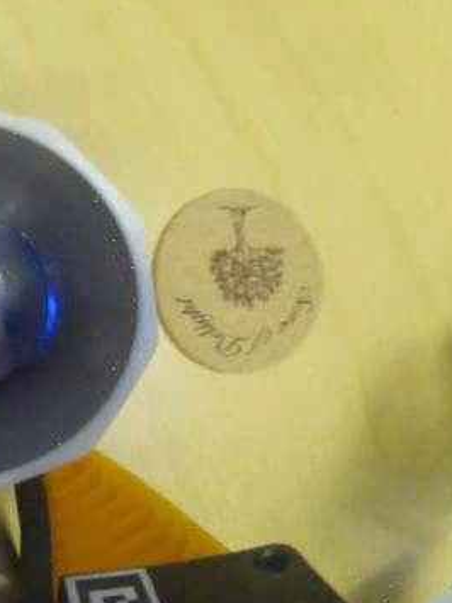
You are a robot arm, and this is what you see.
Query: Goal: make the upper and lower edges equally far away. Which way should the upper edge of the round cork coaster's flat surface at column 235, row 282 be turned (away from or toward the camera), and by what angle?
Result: turn it toward the camera by 7 degrees
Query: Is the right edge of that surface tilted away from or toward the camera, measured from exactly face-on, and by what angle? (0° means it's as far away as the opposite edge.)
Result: away from the camera by 29 degrees
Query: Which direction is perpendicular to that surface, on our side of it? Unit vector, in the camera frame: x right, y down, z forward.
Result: (0.47, -0.08, -0.88)
